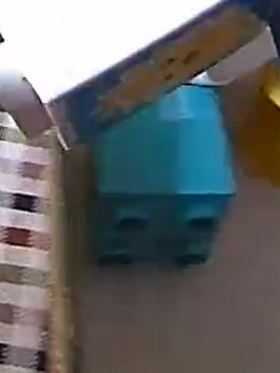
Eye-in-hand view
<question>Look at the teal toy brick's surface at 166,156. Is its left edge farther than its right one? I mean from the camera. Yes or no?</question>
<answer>no</answer>
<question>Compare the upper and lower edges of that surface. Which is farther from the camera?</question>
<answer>upper</answer>
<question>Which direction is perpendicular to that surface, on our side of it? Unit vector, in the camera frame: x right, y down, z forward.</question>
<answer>x=0.12, y=-0.61, z=-0.78</answer>
